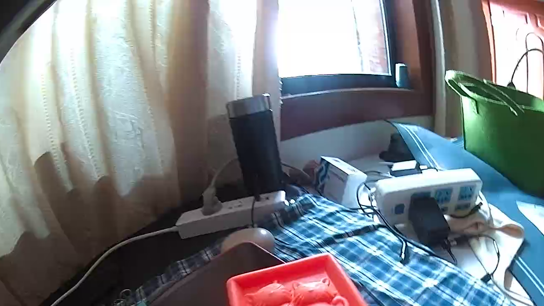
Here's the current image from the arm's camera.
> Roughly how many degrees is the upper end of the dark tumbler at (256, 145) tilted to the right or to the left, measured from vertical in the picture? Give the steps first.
Ends: upper (247, 97); lower (265, 194)
Result: To the left by 10 degrees.
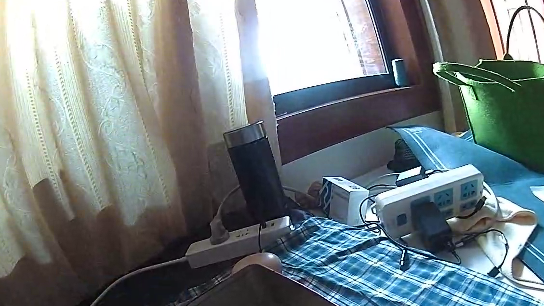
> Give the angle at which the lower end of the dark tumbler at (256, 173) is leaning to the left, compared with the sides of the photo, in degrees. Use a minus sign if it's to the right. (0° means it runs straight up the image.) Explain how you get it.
Ends: lower (271, 220); upper (242, 126)
Result: -17
